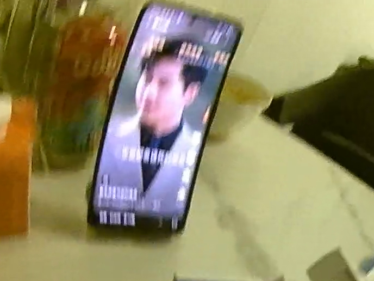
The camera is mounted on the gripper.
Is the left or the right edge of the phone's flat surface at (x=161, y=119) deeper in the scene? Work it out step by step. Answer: Normal (right, down, forward): [0.20, 0.11, -0.97]
Result: right
